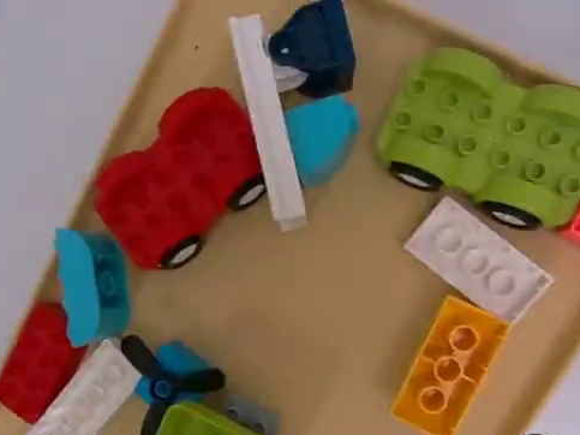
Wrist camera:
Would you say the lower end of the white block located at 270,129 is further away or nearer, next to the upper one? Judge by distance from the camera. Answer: nearer
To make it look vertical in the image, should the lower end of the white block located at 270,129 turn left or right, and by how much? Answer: turn it 13 degrees left
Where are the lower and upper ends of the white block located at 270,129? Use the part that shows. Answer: 293,229 and 242,14
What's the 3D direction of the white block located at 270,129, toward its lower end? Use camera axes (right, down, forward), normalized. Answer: [0.23, 0.96, -0.17]
